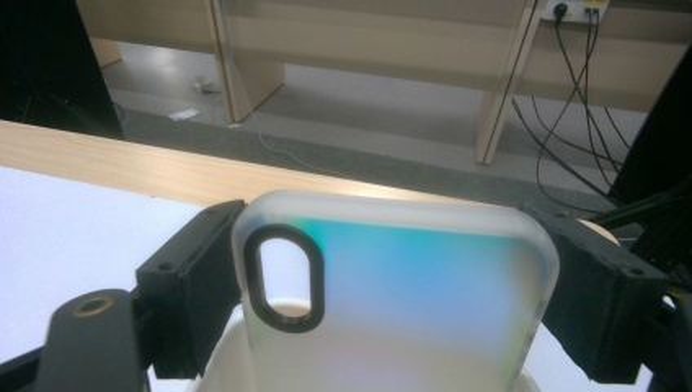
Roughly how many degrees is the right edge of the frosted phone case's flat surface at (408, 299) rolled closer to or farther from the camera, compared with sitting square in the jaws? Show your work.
Normal (right, down, forward): [-0.09, 0.40, -0.91]
Line between the fingertips: [1.00, 0.01, 0.01]
Result: 6° closer
